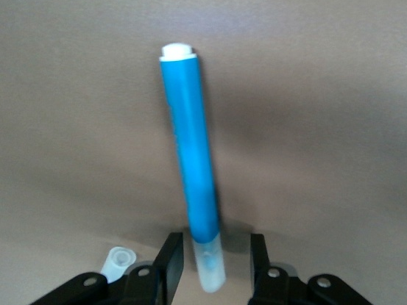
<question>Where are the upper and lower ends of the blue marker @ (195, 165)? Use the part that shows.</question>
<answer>(177, 43) and (214, 291)</answer>
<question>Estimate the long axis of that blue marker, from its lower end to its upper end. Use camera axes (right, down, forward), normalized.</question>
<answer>[-0.12, -0.92, -0.38]</answer>
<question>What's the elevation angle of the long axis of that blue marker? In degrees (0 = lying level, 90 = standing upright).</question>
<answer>1°</answer>
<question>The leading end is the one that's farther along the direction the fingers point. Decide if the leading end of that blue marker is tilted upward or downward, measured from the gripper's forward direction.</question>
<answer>down</answer>
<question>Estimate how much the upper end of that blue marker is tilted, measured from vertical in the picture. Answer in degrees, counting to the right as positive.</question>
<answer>-8</answer>
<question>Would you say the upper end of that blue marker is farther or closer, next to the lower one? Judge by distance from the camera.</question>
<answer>closer</answer>
